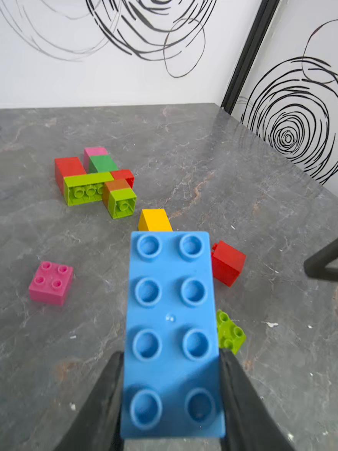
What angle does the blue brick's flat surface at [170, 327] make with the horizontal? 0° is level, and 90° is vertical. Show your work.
Normal (right, down, forward): (0.07, -0.44, -0.90)
Up: (0.27, -0.68, -0.68)
Result: 22 deg.
